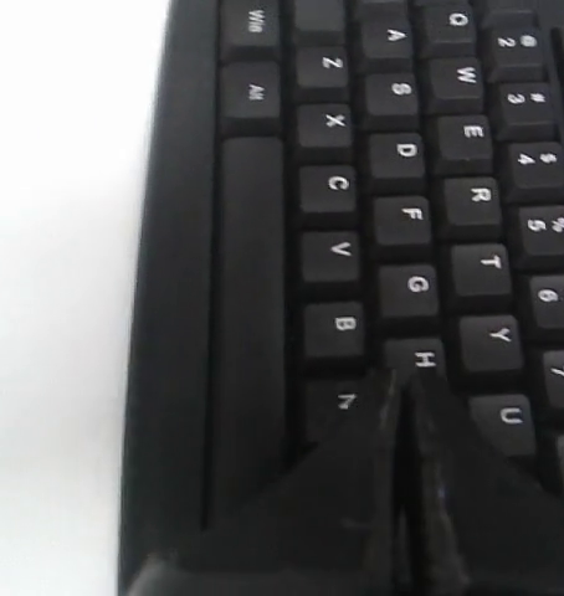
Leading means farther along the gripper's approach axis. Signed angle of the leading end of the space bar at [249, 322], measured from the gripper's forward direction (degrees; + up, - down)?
50

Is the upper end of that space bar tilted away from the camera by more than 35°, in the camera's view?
no

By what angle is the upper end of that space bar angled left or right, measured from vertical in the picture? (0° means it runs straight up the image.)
1° right

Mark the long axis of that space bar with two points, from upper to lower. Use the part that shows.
[251, 136] and [246, 519]

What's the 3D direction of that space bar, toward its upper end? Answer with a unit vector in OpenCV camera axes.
(-0.01, -0.95, 0.31)

